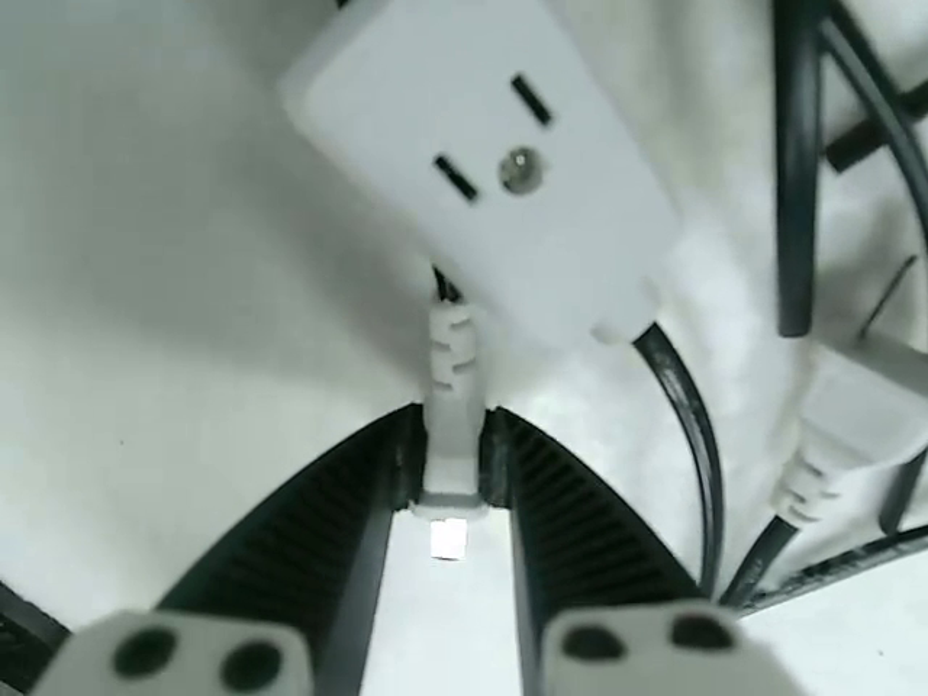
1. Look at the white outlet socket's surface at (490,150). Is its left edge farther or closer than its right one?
Closer.
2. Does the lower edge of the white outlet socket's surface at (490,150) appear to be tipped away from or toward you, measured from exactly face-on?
Away from me.
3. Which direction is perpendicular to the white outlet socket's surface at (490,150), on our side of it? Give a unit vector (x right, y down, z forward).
(0.28, 0.46, -0.84)
